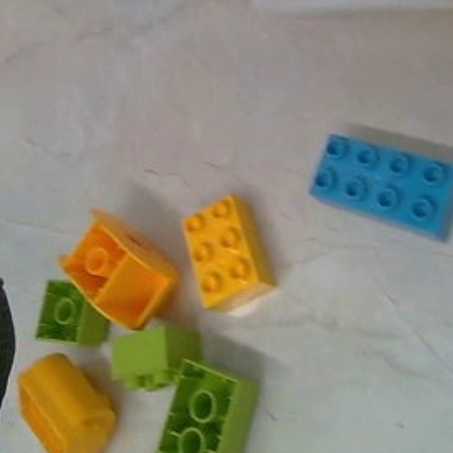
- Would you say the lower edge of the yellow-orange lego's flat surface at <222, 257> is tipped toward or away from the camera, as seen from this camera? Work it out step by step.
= Normal (right, down, forward): (-0.51, -0.22, -0.83)
Result: Toward the camera
